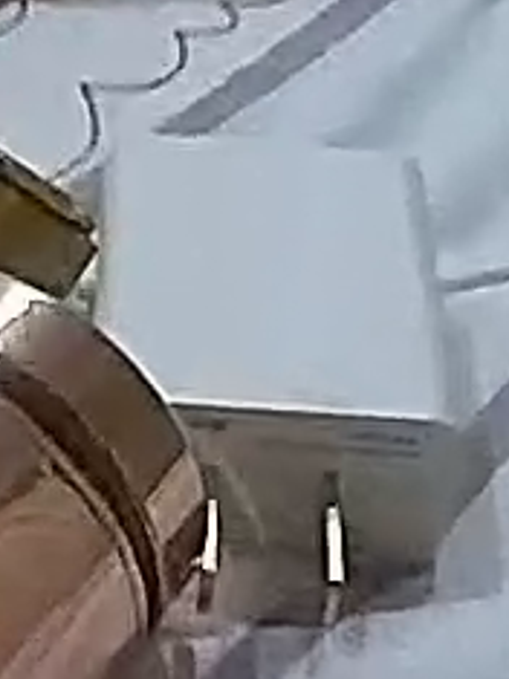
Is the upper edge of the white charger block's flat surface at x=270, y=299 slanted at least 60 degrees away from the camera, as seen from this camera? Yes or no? no
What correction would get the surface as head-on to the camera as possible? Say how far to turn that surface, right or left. turn it 4 degrees left
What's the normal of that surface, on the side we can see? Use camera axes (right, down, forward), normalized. x=0.04, y=-0.77, z=-0.64
